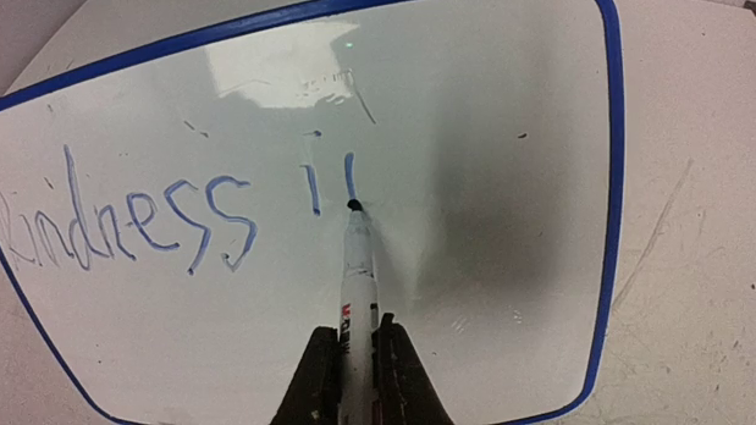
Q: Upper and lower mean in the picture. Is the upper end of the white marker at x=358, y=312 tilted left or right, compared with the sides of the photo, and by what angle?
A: 0 deg.
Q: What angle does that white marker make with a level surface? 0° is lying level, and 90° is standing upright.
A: 34 deg.
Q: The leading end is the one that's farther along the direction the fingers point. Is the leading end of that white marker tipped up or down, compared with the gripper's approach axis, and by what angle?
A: 11 deg down.
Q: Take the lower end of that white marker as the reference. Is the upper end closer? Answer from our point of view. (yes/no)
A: No.
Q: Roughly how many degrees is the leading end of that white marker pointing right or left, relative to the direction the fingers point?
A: 1 deg right.
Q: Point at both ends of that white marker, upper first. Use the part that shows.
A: x=358, y=199 and x=358, y=424
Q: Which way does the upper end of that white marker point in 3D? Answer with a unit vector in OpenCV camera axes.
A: x=-0.04, y=-0.44, z=0.90
